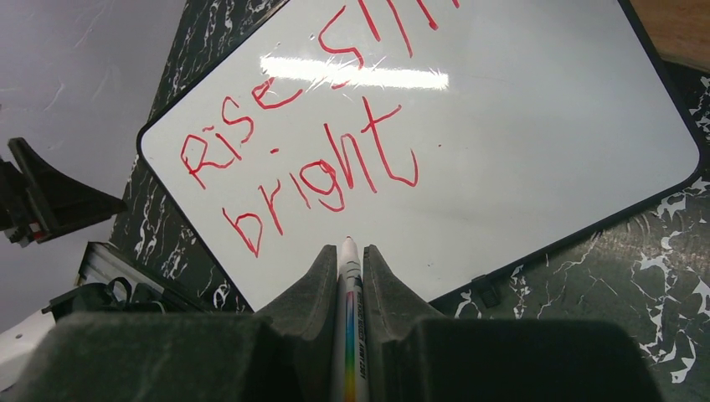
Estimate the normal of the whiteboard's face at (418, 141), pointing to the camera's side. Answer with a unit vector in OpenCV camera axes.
[-0.23, 0.25, -0.94]
